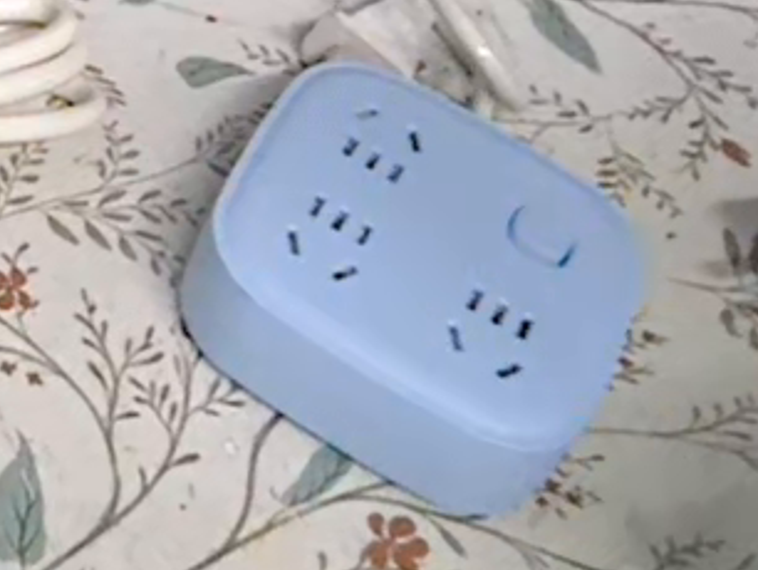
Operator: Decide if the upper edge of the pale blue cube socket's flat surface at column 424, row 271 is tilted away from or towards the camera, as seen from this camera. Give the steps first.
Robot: Normal (right, down, forward): x=0.38, y=-0.62, z=-0.68
Result: Away from the camera.
